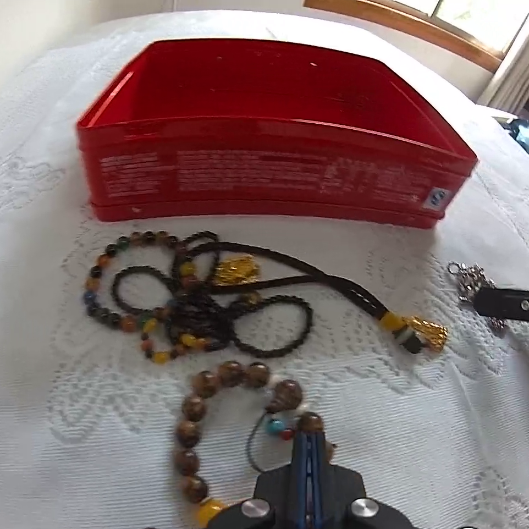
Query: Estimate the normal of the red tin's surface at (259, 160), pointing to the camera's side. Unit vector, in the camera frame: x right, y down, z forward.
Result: [0.10, 0.75, -0.65]
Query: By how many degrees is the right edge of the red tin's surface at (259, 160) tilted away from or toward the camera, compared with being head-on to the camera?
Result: 5° away
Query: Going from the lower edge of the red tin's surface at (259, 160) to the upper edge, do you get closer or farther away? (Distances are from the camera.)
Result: Closer
